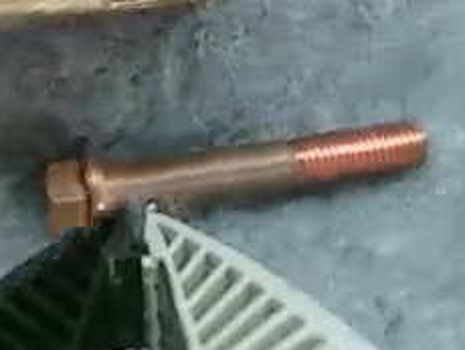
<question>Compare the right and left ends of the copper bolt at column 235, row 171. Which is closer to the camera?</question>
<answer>Left</answer>
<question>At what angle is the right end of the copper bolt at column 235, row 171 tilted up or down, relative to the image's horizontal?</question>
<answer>8 degrees up</answer>
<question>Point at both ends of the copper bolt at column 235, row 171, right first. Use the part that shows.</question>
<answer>column 428, row 144 and column 46, row 198</answer>
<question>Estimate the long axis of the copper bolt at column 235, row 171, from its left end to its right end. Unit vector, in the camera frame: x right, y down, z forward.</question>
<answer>x=0.95, y=-0.14, z=0.27</answer>
